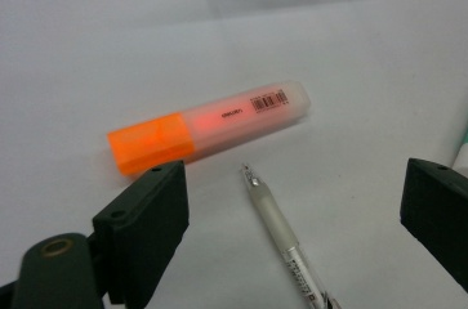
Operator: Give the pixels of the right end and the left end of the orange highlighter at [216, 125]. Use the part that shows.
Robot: [308, 97] and [114, 157]
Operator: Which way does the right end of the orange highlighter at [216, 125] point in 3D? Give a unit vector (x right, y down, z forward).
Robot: x=0.91, y=-0.33, z=0.24
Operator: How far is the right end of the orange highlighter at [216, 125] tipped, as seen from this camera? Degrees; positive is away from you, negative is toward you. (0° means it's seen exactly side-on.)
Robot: 14
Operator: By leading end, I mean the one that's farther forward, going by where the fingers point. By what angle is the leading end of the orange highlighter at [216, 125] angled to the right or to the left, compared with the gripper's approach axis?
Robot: 63 deg right.
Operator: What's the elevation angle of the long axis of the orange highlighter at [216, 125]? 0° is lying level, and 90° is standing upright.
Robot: 2 deg.
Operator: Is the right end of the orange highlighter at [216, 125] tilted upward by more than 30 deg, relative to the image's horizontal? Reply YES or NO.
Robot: NO
